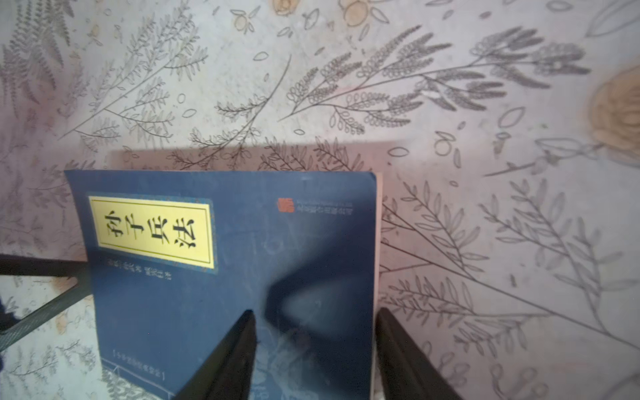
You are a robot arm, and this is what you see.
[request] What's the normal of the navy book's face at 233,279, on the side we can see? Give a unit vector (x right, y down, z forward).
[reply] [-0.32, 0.14, -0.94]
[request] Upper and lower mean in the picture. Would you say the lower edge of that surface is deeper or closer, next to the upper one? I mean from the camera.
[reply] Deeper.
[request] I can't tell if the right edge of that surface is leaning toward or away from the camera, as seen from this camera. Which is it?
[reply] Toward.
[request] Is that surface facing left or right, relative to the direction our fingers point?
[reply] Left.
